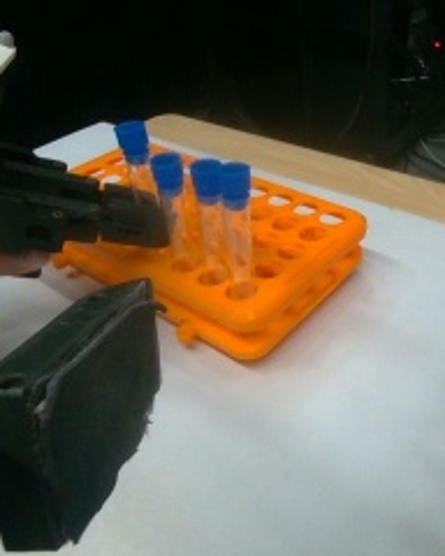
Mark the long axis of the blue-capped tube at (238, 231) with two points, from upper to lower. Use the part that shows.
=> (234, 163) and (242, 297)
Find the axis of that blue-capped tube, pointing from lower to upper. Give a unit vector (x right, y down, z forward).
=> (-0.07, -0.77, -0.64)
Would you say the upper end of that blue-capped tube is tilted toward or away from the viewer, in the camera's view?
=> Toward the viewer.
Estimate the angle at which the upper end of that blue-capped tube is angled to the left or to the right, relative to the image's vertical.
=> 4° to the left.
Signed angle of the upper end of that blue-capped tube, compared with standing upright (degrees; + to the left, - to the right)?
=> -5
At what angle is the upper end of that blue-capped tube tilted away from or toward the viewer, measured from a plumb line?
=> 2° toward the viewer.
